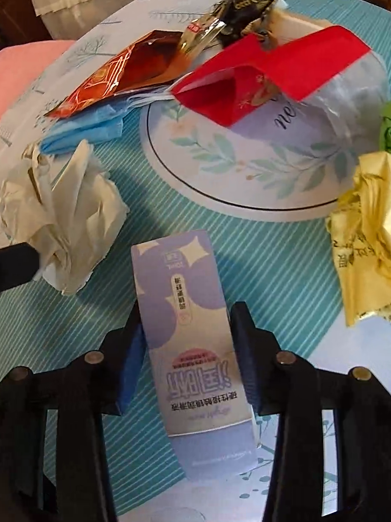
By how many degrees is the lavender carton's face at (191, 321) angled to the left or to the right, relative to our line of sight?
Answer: left by 7°
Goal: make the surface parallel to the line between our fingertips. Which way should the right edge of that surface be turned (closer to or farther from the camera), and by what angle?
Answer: turn it farther from the camera by 8°
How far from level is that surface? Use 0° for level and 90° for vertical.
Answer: 10°
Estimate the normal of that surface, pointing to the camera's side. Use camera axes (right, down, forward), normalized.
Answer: (-0.11, -0.34, -0.93)
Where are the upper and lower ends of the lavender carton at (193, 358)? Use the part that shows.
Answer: (171, 234) and (218, 477)
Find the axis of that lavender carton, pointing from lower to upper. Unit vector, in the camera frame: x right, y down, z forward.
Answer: (-0.19, -0.93, 0.31)
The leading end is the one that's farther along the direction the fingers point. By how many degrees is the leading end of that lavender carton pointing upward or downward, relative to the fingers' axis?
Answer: up by 51°
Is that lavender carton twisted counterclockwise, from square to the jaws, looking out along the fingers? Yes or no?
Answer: yes
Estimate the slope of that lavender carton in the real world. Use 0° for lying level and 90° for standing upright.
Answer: 2°
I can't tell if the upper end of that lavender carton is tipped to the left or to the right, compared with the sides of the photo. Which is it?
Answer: left
